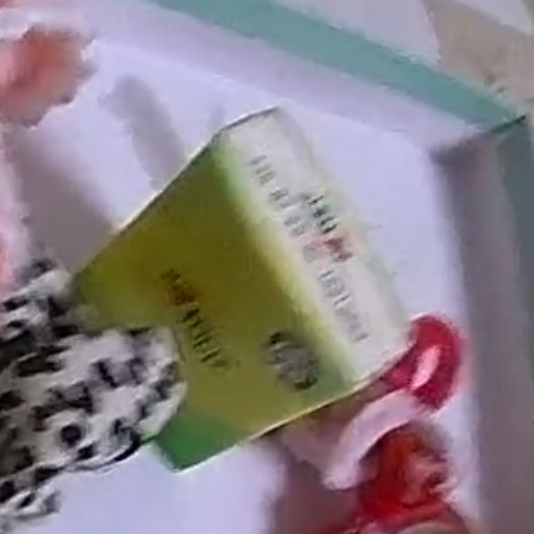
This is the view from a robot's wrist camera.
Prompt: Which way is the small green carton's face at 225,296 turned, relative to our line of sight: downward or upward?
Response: down

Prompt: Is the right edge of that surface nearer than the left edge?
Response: yes

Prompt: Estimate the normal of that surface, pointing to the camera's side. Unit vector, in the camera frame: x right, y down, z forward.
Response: x=-0.62, y=0.32, z=-0.72

